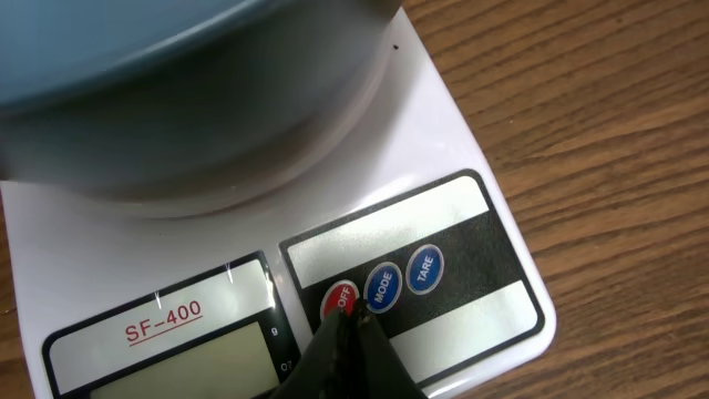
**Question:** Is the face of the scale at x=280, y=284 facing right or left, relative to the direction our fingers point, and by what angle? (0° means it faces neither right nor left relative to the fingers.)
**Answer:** right by 2°

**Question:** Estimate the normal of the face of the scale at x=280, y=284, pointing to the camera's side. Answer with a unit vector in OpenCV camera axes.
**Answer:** x=0.03, y=-0.19, z=-0.98

